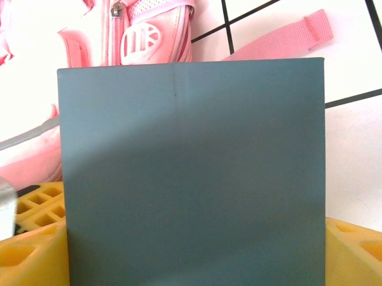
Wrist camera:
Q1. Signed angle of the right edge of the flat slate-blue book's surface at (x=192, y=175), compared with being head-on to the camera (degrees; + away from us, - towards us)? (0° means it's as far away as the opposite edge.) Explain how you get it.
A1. Normal (right, down, forward): x=0.00, y=0.01, z=-1.00
Result: 0

